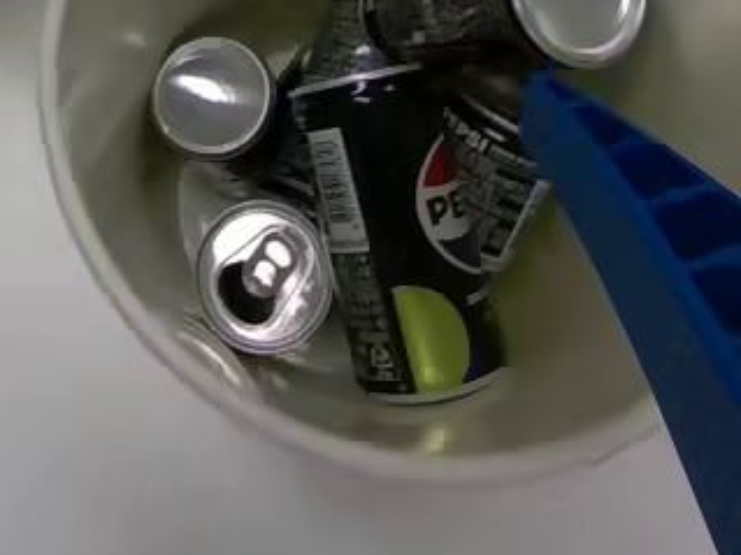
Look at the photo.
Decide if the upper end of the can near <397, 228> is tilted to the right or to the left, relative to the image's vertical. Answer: left
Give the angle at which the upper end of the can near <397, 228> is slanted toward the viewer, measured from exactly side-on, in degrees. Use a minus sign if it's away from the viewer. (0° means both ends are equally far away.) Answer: 3
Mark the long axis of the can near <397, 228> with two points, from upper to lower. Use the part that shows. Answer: <369, 74> and <429, 401>
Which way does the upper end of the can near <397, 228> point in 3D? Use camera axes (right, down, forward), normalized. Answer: x=-0.14, y=-0.99, z=-0.10
